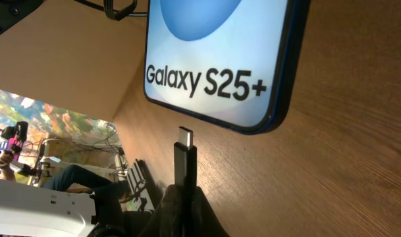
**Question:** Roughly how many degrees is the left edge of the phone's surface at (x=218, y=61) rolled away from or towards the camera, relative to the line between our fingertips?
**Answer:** 51° away from the camera

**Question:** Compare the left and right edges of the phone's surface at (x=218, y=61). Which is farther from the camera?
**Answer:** the left edge

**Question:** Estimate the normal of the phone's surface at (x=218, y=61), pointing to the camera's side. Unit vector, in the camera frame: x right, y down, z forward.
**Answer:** (-0.75, 0.05, -0.67)

